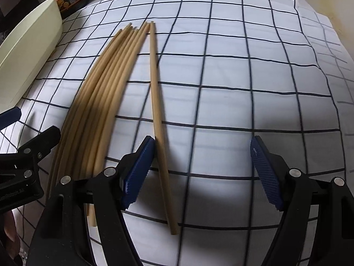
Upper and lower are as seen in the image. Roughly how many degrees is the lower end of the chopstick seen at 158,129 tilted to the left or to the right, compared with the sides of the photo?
6° to the right.
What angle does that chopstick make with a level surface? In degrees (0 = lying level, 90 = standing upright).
1°.
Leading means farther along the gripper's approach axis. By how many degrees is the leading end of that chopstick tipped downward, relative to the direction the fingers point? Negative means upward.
-44
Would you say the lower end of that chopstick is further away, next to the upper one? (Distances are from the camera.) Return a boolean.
False
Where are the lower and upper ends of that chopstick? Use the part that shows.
176,234 and 154,21
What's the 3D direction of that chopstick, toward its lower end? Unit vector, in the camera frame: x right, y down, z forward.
x=0.14, y=0.92, z=-0.36
